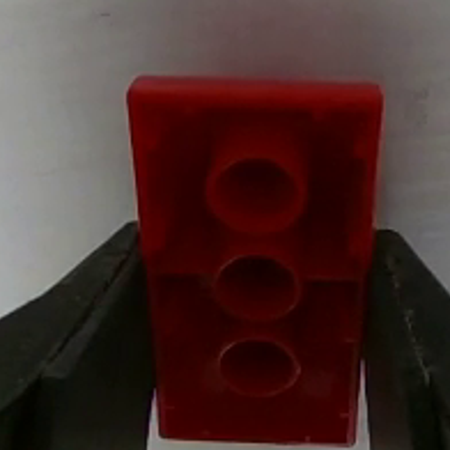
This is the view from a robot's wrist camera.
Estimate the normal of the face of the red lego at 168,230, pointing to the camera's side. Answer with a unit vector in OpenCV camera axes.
(-0.08, 0.53, -0.84)
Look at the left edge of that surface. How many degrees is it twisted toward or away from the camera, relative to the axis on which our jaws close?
0 degrees
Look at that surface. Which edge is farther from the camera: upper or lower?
The lower edge
